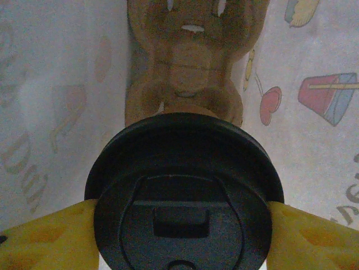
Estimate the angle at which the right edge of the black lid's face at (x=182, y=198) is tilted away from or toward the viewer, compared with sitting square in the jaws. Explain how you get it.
Normal (right, down, forward): [-0.02, 0.35, -0.94]
Line between the fingertips: [1.00, 0.00, -0.02]
Result: 0 degrees
